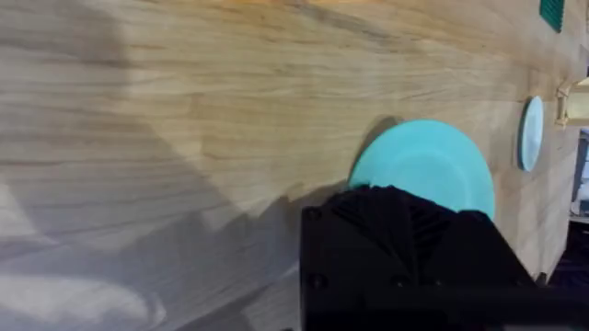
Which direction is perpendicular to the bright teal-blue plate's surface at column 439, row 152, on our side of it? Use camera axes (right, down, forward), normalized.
[0.21, 0.20, -0.96]
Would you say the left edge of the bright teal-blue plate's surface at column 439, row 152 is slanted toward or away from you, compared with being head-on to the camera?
toward me
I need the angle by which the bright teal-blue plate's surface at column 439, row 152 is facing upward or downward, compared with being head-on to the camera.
downward by 11 degrees
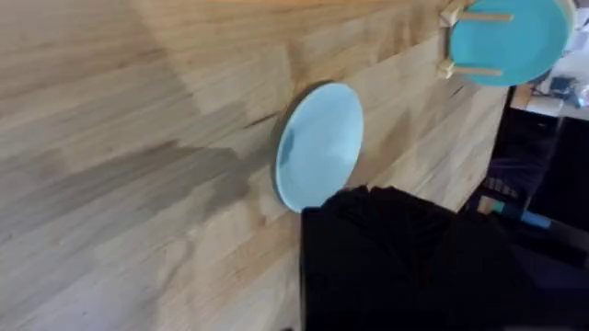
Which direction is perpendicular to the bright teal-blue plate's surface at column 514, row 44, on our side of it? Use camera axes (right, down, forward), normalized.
[-0.51, 0.67, -0.54]
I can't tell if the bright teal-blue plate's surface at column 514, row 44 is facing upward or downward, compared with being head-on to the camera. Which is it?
downward
